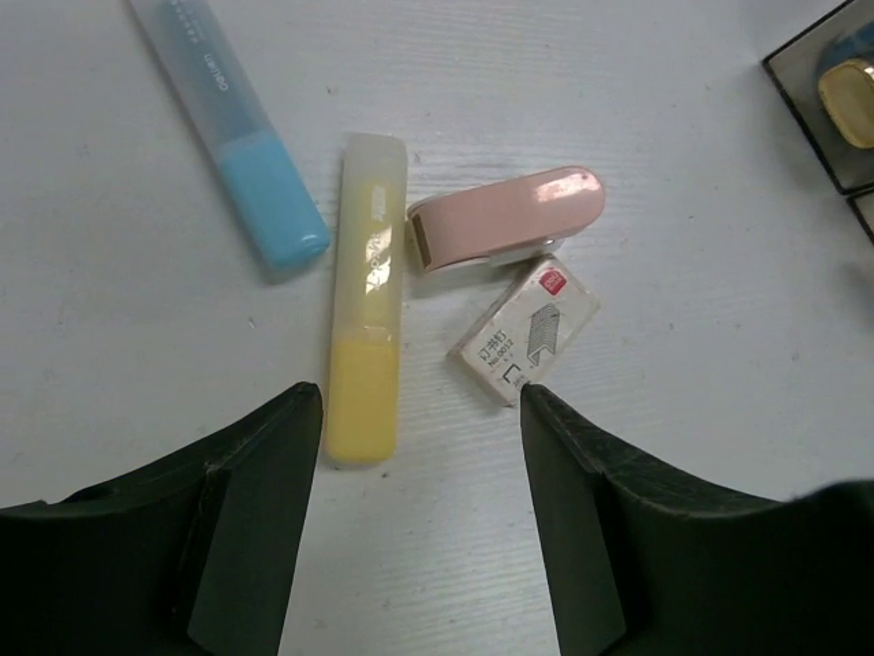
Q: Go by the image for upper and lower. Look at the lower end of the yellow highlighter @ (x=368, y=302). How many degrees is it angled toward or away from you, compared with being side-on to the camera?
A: 11 degrees toward.
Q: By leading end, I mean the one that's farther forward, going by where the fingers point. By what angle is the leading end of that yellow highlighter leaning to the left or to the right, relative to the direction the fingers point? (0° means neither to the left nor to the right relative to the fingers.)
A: 2 degrees right.
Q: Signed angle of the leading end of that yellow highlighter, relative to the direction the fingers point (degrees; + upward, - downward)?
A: 32
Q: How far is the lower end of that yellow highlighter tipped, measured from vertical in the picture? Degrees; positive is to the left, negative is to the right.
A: 2
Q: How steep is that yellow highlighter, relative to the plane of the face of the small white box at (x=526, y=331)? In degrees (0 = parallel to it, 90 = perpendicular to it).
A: 1 degree.
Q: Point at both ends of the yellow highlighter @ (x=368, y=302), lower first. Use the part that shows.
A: (x=363, y=464) and (x=374, y=135)
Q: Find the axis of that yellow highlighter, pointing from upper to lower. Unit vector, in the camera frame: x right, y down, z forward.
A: x=-0.02, y=0.99, z=-0.13
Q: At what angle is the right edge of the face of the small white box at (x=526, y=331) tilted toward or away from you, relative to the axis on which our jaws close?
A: 13 degrees away.
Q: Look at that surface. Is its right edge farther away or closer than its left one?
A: Farther away.
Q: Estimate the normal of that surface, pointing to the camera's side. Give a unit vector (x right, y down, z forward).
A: x=0.21, y=-0.10, z=-0.97
